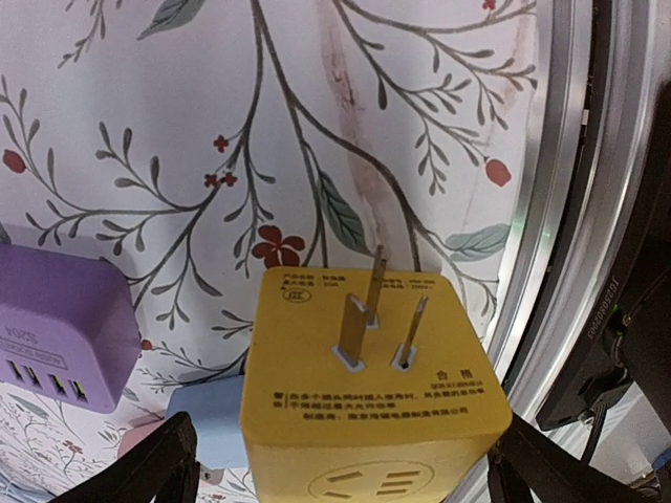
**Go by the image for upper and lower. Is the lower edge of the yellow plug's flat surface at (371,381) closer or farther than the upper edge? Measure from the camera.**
Closer

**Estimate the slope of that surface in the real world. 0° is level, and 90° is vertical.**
88 degrees

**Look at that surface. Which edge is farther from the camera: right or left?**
The right edge

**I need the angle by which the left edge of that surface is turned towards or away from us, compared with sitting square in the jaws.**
6 degrees towards us

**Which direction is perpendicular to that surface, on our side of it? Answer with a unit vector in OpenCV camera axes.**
(0.08, -0.83, -0.55)

